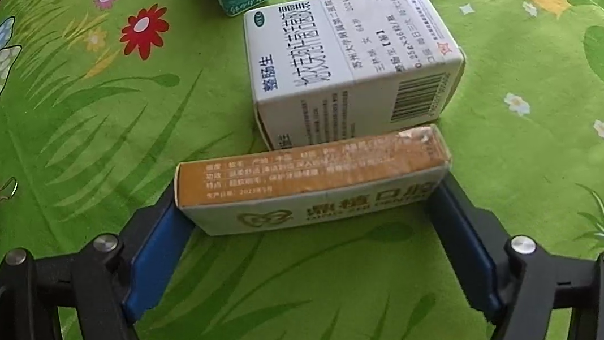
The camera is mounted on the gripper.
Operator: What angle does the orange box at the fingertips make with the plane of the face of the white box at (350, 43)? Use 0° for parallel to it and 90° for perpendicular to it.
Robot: 2°
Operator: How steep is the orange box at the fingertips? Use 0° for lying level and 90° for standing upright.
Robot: 3°
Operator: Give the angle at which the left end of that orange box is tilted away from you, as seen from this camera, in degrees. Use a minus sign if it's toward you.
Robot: -1
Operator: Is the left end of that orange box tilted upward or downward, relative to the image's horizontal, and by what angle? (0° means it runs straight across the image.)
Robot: down by 10°
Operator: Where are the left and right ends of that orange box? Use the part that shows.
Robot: (176, 204) and (450, 157)
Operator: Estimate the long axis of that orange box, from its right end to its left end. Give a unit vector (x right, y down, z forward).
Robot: (-0.99, 0.17, 0.01)
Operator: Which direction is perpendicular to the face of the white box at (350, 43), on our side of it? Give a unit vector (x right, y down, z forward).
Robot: (-0.10, -0.35, -0.93)
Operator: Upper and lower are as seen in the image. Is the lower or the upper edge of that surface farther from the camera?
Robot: upper
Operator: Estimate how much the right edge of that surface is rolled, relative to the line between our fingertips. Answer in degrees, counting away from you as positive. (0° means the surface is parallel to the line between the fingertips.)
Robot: -4
